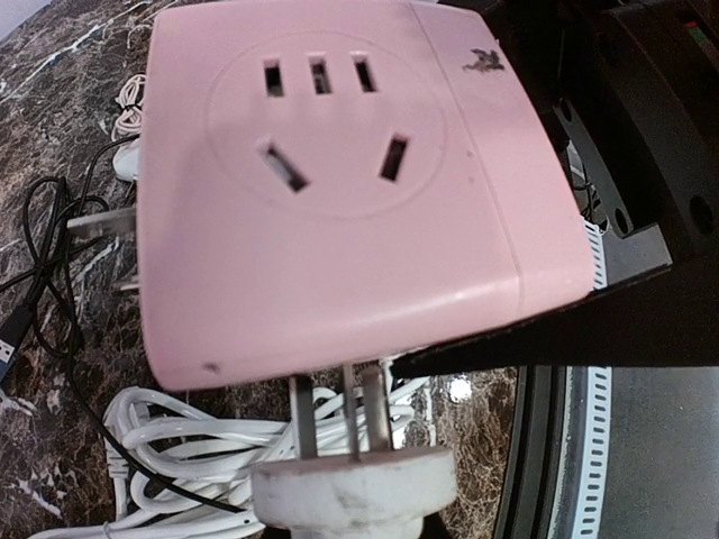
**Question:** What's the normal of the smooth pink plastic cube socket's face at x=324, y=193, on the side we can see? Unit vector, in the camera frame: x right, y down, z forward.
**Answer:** x=0.19, y=-0.27, z=-0.94

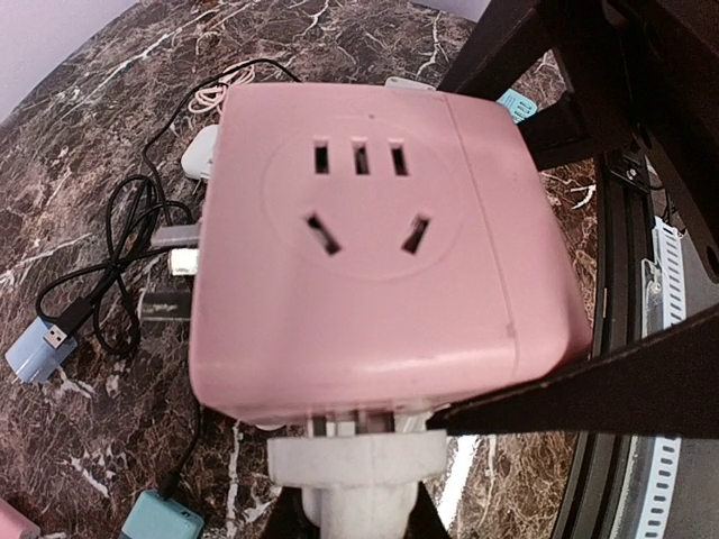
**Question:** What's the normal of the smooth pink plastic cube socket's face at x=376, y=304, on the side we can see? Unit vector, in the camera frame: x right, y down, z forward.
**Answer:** x=0.13, y=-0.43, z=-0.89

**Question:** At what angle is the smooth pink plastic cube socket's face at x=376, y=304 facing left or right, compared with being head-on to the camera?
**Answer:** right by 11°

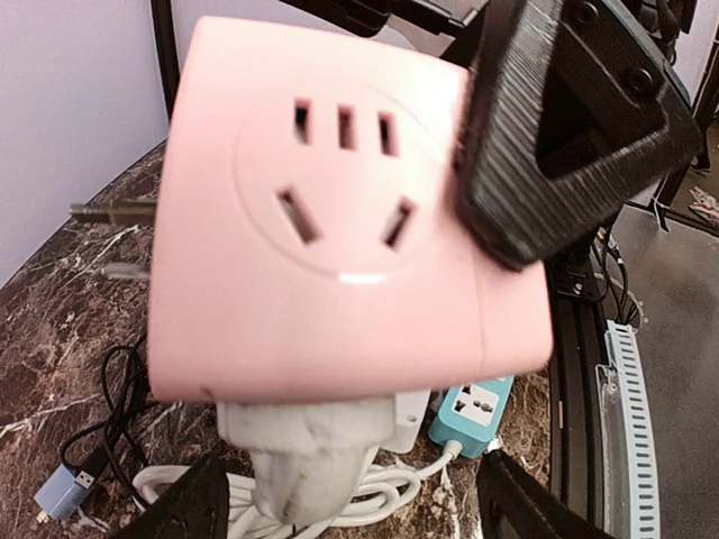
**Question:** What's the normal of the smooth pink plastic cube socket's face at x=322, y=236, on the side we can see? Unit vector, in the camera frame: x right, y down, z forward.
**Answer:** x=0.27, y=-0.17, z=-0.95

